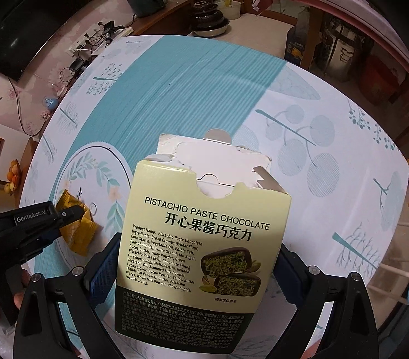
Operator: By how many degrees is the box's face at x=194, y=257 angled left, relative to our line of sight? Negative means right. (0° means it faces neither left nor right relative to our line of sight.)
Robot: 4
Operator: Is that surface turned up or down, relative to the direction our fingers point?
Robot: up
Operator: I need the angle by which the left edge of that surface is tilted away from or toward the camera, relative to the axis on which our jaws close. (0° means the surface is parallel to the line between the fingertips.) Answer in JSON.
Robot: {"direction": "away", "degrees": 4}
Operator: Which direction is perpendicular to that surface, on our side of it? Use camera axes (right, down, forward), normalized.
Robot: (-0.01, -0.15, -0.99)
